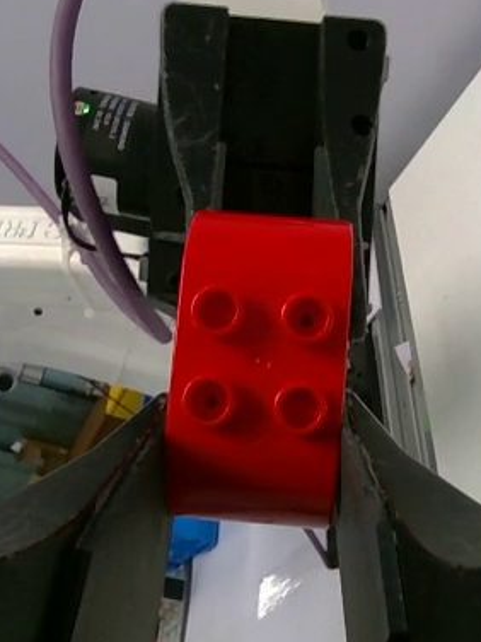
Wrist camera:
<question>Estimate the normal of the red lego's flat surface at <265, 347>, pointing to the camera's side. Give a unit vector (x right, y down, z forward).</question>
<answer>(-0.05, -0.18, -0.98)</answer>
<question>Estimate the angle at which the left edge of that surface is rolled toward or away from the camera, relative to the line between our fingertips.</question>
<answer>Toward by 1 degree.</answer>
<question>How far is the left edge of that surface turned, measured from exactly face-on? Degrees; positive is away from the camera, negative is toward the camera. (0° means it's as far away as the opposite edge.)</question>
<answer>1</answer>
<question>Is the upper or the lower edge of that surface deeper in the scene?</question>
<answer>Upper.</answer>
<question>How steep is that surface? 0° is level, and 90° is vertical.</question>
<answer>68 degrees.</answer>
